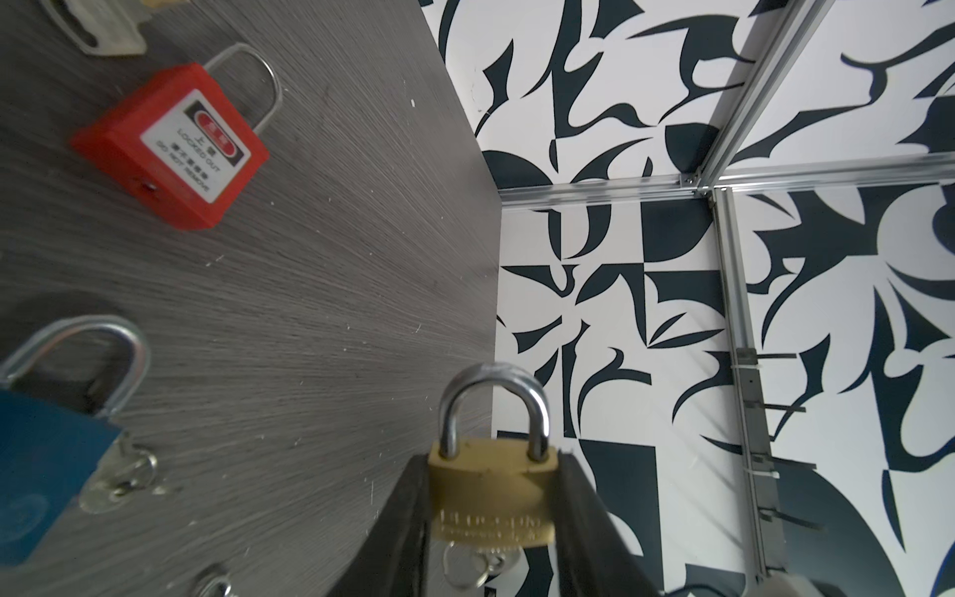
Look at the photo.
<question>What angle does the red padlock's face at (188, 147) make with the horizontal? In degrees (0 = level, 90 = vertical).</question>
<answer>1°</answer>
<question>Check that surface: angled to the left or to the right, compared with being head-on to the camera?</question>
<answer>right</answer>
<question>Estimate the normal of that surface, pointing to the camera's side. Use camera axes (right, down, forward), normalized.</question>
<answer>(0.95, 0.00, -0.30)</answer>
